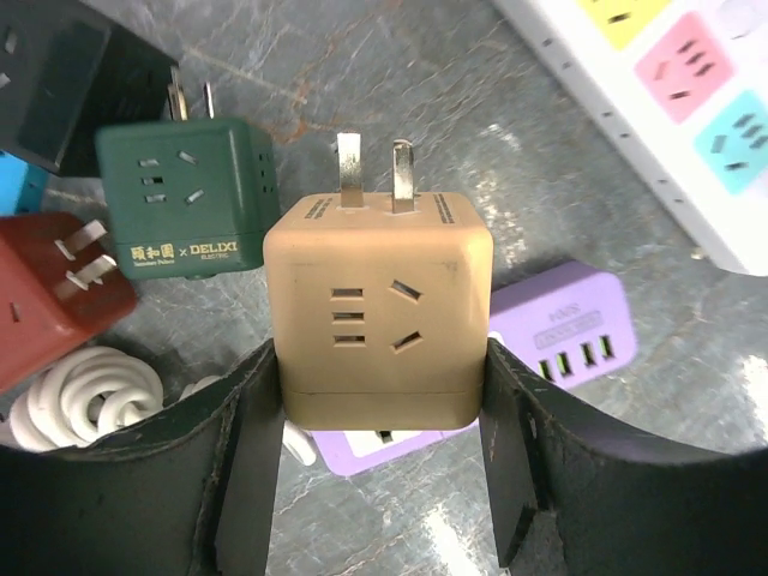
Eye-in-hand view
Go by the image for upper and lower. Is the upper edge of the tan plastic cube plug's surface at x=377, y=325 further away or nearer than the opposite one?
Nearer.
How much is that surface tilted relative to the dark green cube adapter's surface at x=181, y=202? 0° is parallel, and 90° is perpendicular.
10 deg.
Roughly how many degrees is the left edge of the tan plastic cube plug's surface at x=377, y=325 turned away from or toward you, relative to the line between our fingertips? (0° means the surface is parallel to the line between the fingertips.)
0 deg.
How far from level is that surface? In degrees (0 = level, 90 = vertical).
9 deg.
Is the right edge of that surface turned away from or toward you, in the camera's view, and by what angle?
1 deg toward.
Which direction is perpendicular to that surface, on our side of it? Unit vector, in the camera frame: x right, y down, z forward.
(-0.01, 0.36, -0.93)
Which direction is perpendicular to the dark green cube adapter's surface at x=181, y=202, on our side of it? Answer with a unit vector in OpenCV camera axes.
(0.05, 0.20, -0.98)
